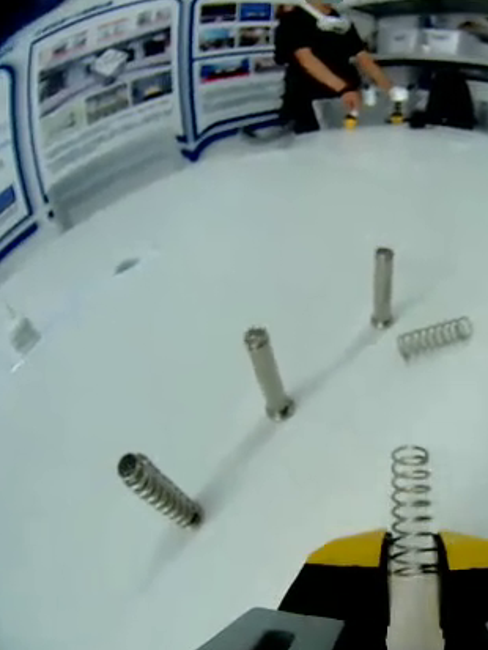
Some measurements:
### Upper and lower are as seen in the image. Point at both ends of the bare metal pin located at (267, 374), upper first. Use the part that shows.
(253, 327) and (284, 420)

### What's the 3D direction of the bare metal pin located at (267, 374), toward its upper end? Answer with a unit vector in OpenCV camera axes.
(-0.26, -0.76, -0.59)

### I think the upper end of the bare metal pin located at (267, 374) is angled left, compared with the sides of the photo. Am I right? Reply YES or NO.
YES

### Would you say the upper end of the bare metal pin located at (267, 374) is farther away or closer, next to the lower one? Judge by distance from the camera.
Closer.

